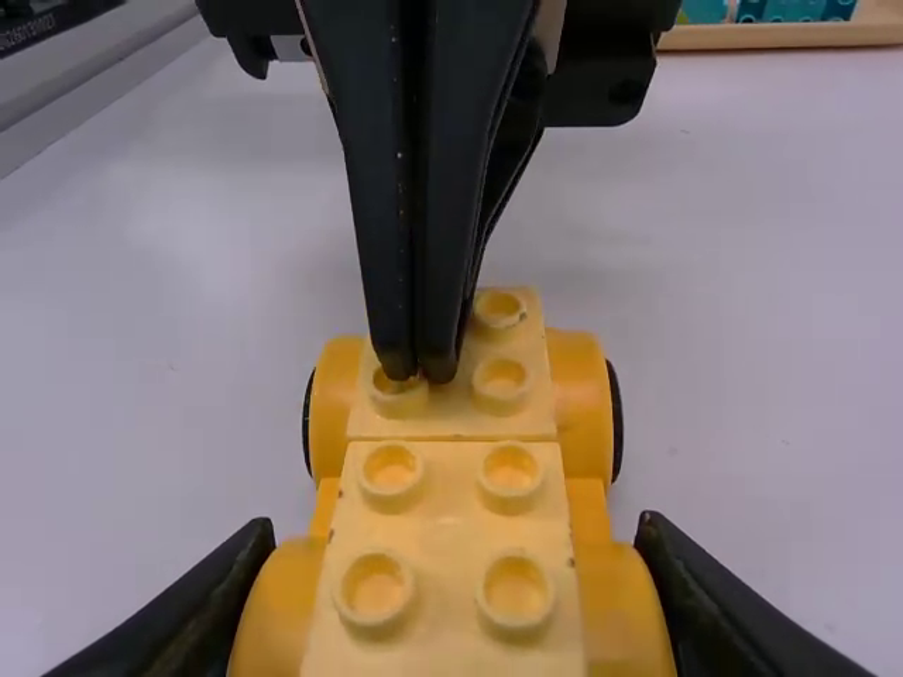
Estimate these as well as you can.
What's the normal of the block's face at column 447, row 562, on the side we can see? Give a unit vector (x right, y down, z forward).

x=-0.04, y=-0.72, z=-0.69

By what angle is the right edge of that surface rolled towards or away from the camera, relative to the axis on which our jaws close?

2° towards

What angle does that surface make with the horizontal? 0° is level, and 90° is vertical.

2°

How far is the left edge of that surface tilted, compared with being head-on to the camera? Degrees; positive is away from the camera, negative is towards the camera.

3

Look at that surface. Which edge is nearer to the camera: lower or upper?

Lower

